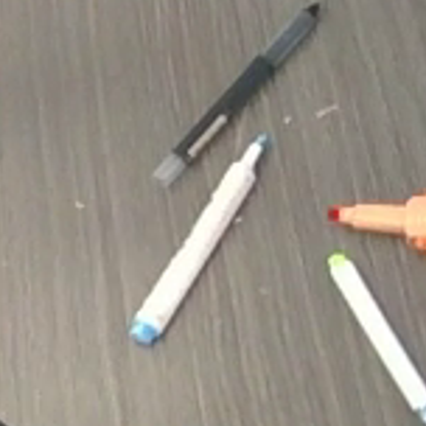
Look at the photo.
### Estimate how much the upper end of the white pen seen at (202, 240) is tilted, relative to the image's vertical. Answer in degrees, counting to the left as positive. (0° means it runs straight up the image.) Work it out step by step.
Ends: upper (266, 135); lower (138, 343)
Result: -32

